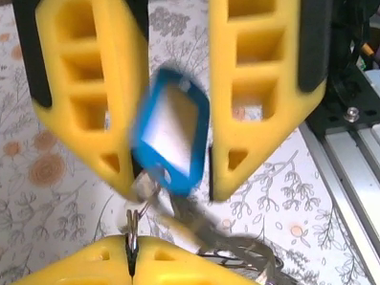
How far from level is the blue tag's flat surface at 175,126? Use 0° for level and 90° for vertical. 39°.
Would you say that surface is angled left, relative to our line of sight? No.
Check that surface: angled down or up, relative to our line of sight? Up.
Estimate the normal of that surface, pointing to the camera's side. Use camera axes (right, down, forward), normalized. [0.56, -0.29, -0.78]
